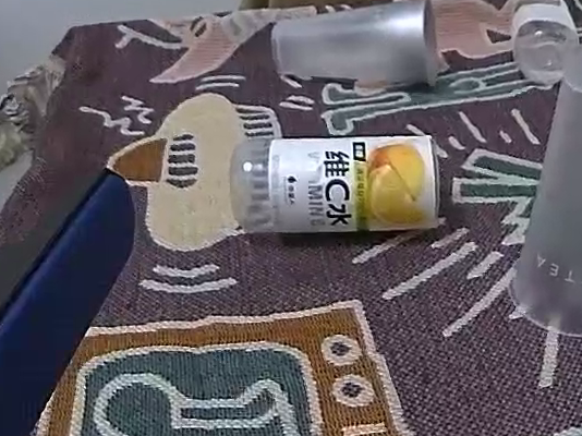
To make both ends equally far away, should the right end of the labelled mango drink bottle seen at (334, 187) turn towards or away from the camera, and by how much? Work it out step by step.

Ends: right (437, 182); left (231, 187)
Axis, left to right (right, down, forward): (0.99, -0.02, -0.10)
Result: turn it away from the camera by 2 deg

